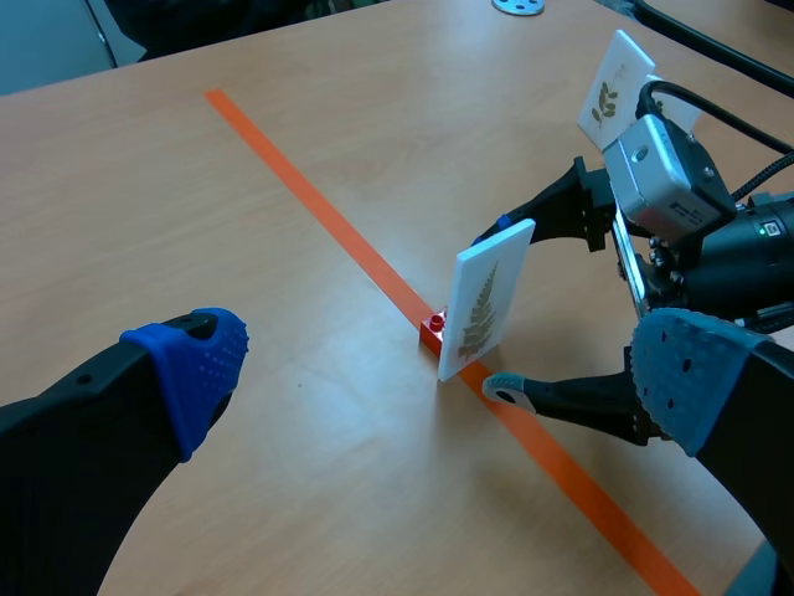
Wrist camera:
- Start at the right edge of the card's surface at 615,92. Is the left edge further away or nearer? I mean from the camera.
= Further away.
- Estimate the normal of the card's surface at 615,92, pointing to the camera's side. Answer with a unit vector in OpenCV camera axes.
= x=-0.95, y=0.15, z=-0.27
